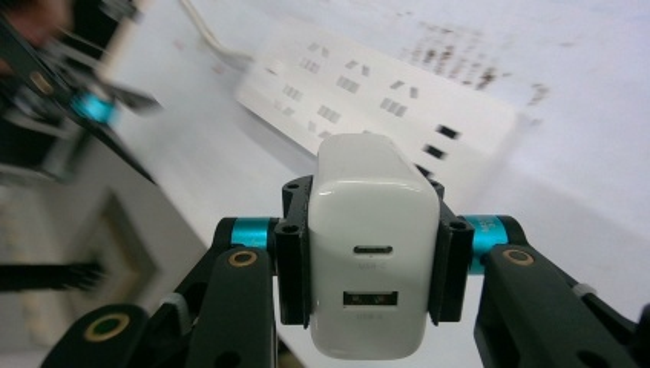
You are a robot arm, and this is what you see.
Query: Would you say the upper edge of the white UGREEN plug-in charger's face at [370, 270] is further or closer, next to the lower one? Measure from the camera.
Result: closer
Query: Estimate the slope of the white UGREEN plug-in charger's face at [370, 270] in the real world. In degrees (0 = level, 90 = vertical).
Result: 41 degrees
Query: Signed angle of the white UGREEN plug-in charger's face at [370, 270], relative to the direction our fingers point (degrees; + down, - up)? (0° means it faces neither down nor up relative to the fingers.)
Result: -1
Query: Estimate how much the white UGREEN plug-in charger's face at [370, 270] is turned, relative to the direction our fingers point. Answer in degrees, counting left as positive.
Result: 1
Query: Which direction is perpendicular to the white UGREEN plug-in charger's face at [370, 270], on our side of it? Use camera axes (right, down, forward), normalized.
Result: x=-0.01, y=0.30, z=-0.95
